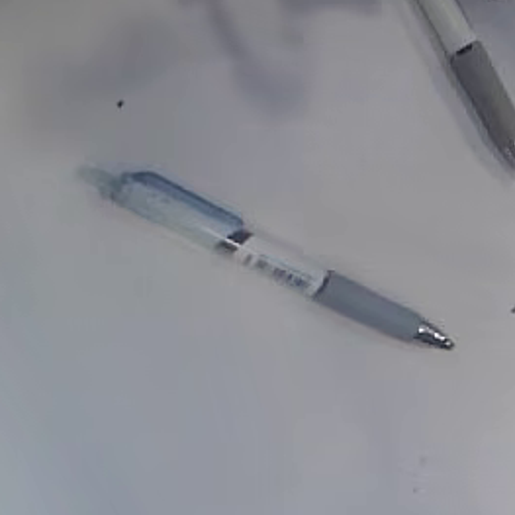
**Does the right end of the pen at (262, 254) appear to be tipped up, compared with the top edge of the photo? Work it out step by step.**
Ends: right (450, 351); left (85, 163)
Result: no

